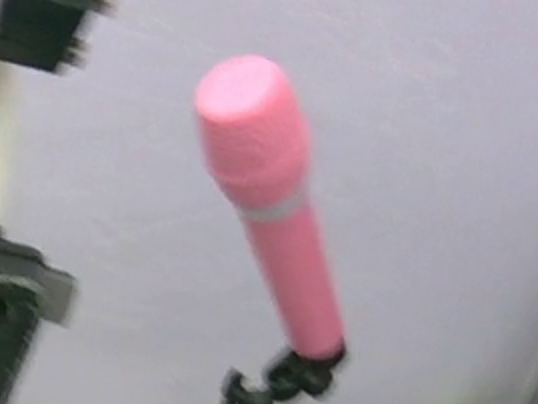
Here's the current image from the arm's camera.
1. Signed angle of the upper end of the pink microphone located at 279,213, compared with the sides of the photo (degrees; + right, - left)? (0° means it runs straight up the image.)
-17
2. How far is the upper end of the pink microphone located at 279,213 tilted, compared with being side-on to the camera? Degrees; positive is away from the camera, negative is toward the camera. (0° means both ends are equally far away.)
-51
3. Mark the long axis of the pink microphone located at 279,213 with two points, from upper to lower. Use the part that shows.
232,57 and 324,362
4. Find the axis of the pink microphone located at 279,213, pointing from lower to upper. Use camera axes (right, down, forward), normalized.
(-0.22, -0.63, -0.75)
